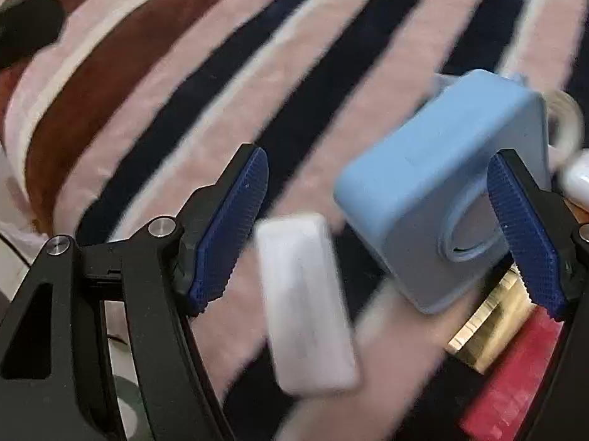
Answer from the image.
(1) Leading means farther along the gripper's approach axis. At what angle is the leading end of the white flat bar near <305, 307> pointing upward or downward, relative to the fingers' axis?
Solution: upward by 35 deg
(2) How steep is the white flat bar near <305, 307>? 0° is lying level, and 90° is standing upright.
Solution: 1 deg
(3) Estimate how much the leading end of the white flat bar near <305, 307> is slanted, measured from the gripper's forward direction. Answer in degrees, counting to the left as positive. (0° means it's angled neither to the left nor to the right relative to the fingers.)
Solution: 14
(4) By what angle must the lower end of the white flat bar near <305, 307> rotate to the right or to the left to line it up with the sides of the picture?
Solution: turn it to the left by 10 deg
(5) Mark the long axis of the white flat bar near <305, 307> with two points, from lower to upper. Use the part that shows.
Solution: <324, 396> and <291, 214>
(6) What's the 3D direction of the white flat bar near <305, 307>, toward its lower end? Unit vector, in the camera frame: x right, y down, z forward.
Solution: (0.11, 0.95, -0.29)
